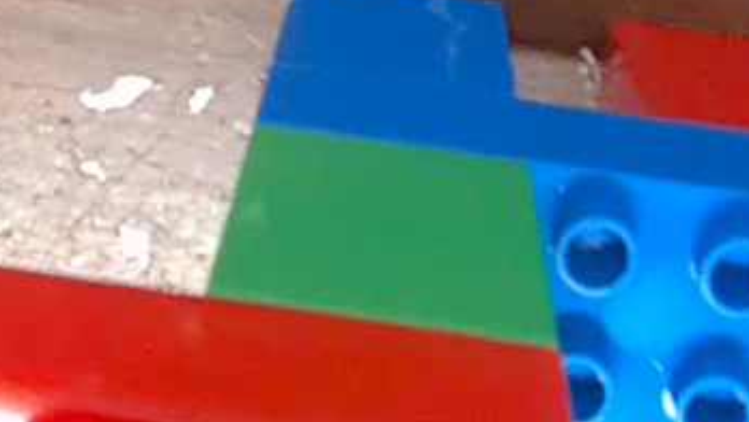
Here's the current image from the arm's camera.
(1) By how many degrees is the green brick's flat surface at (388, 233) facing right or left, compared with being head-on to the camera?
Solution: 6 deg right
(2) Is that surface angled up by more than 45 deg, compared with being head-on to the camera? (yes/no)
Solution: yes
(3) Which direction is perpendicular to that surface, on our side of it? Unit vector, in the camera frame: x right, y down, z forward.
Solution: x=0.04, y=-0.91, z=-0.42
